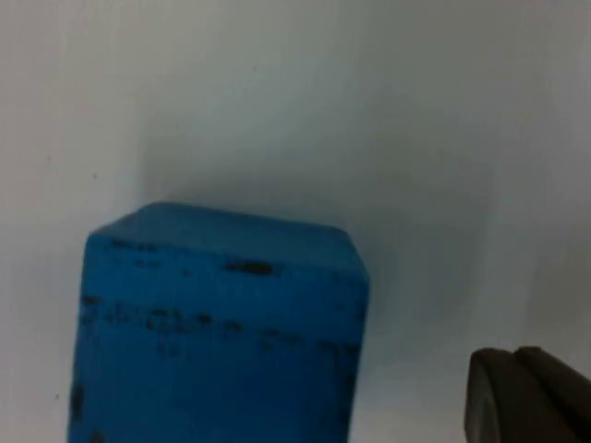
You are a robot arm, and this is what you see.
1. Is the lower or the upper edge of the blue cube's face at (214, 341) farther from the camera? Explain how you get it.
Normal (right, down, forward): [0.00, 0.09, -1.00]
Result: lower
